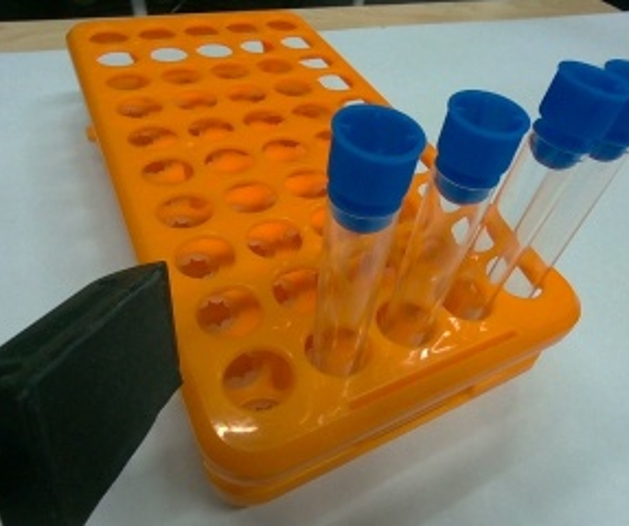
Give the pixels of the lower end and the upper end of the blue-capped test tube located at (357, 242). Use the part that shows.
(333, 374) and (381, 106)

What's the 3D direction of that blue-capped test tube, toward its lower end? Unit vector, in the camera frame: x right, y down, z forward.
(-0.05, 0.63, 0.77)

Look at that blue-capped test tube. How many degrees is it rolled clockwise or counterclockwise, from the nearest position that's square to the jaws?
9 deg clockwise

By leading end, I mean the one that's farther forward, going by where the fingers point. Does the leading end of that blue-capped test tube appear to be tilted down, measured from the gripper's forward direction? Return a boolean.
true

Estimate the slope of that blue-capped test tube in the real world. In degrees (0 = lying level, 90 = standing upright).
87 deg

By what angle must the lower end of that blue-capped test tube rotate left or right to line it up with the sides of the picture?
turn it 10 deg right

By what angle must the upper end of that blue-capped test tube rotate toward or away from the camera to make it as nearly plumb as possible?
turn it 3 deg away from the camera

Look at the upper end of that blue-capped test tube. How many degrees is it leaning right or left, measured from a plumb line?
1 deg left

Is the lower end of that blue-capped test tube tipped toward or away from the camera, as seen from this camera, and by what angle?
53 deg away from the camera

